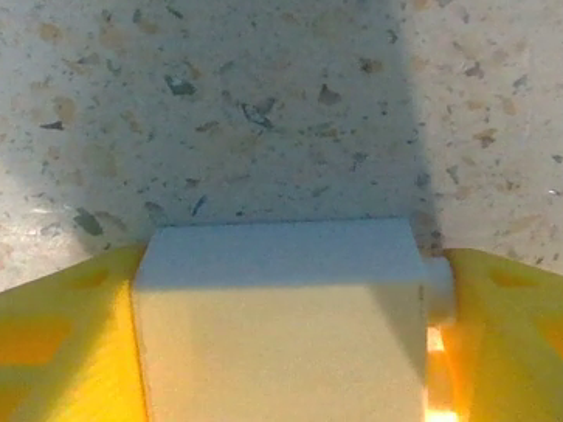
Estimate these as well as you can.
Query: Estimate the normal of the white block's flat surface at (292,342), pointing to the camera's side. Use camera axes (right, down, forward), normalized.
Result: (-0.02, 0.42, -0.91)
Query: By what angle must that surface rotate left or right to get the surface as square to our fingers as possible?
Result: 0 deg
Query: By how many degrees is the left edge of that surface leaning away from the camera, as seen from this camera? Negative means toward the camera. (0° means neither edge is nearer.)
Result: 0
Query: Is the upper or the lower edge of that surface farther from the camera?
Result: lower
